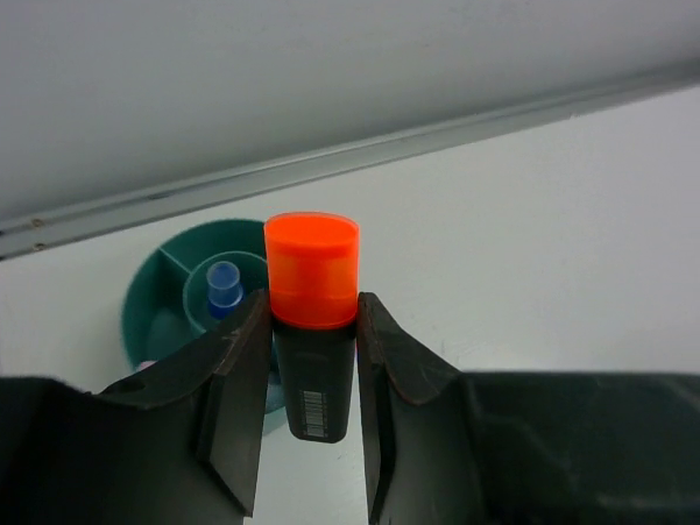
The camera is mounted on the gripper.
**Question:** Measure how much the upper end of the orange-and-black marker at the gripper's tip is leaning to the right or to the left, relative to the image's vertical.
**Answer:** Left by 3°

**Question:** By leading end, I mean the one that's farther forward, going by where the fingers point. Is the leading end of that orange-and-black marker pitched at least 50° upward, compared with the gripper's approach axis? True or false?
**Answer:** True

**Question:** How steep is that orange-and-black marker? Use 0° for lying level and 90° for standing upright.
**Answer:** 60°

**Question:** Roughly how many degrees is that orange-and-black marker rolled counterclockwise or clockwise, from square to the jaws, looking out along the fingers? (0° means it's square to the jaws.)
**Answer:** CCW by 1°

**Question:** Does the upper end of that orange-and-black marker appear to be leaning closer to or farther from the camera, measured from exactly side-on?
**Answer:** Closer

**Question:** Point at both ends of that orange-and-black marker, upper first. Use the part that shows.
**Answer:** <310, 212> and <320, 442>

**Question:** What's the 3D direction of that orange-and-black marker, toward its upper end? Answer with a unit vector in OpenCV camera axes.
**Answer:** x=0.00, y=-0.86, z=-0.51

